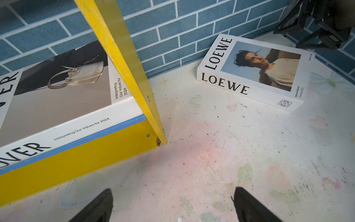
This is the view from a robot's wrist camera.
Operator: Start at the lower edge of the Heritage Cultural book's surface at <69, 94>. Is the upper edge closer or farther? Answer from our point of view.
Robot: Farther.
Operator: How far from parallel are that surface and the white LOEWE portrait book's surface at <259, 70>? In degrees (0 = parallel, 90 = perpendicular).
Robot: 2°.
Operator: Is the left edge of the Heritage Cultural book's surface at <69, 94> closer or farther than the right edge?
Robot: Farther.
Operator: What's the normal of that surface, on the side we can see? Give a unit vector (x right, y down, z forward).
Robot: (-0.12, -0.53, -0.84)
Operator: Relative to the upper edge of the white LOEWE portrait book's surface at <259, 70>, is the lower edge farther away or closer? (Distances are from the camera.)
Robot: Closer.
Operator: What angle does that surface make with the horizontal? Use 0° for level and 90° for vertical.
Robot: 2°.
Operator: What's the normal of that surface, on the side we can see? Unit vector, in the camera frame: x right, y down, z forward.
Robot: (-0.11, -0.50, -0.86)
